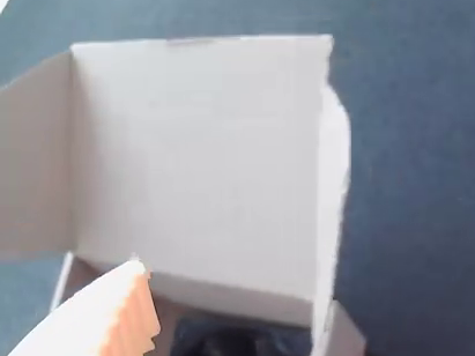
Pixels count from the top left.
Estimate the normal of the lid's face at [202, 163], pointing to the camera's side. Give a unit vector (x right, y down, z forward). x=-0.43, y=0.13, z=-0.89
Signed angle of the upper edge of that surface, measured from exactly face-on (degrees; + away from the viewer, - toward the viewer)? -7
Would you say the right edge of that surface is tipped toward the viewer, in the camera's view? yes
